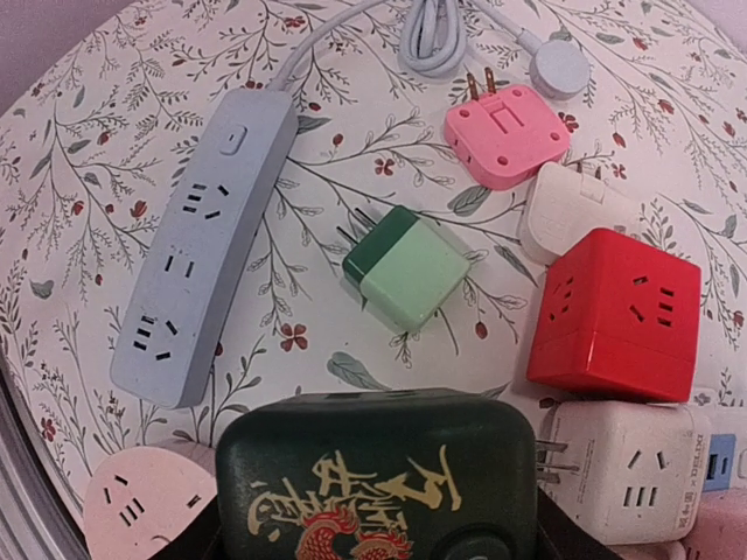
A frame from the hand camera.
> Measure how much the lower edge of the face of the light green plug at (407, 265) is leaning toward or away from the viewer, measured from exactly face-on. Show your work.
Normal (right, down, forward): x=0.00, y=-0.24, z=-0.97
Result: 16 degrees toward the viewer
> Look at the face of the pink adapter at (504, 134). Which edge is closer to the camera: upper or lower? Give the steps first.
Normal (right, down, forward): x=-0.03, y=-0.28, z=-0.96
Result: the lower edge
